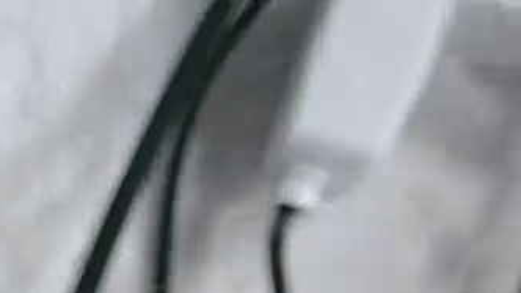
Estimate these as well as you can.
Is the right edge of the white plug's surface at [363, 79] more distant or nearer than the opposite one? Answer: more distant
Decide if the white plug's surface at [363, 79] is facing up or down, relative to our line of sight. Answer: up
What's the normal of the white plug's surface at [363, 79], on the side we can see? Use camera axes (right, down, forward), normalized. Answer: (0.17, -0.27, -0.95)
